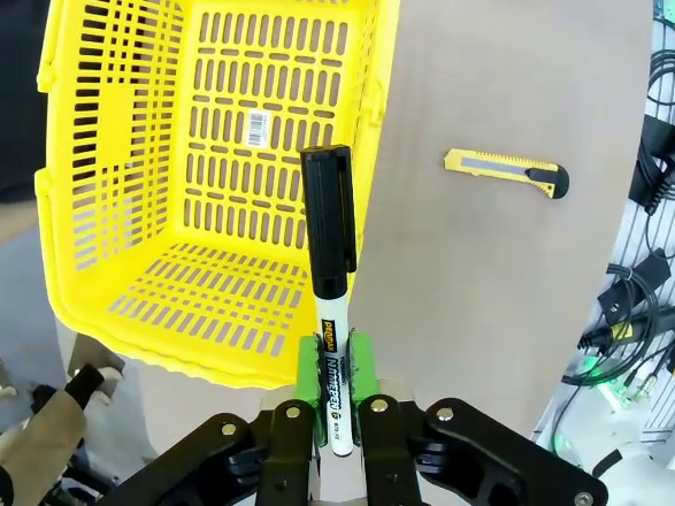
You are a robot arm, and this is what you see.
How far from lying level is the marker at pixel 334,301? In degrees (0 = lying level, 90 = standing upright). 0 deg.
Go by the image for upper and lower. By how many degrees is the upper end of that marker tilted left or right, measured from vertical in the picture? 3 deg left.
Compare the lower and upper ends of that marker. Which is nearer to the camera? Upper.
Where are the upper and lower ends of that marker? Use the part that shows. 325,147 and 340,456
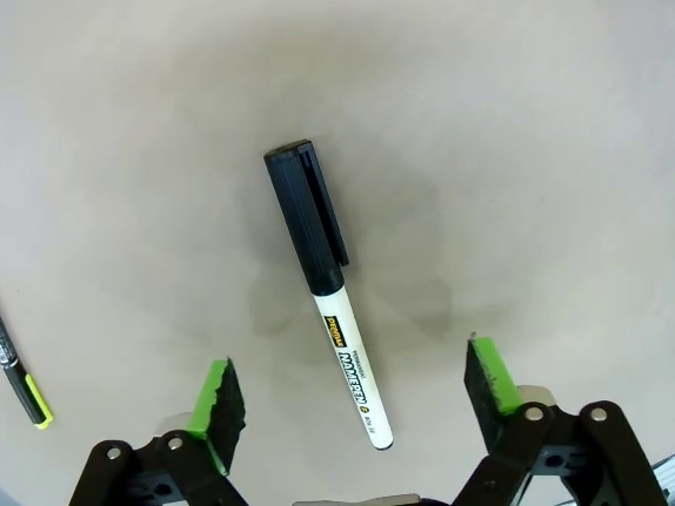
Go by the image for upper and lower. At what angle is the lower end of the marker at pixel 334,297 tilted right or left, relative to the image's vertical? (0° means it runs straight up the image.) 17 deg right.
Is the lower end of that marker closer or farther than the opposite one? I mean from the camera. Farther.
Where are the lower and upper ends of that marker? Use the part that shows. 381,450 and 287,144
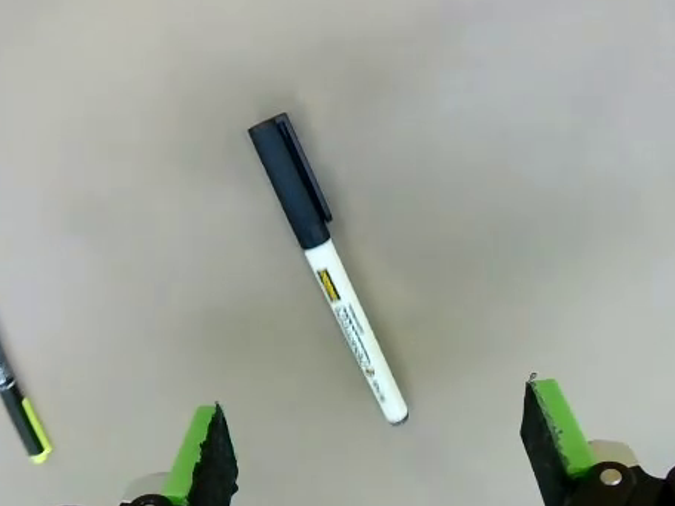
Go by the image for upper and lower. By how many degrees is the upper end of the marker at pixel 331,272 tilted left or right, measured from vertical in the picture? 24 deg left.
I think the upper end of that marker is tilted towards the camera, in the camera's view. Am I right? Yes.
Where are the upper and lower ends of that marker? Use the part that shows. 265,120 and 398,423
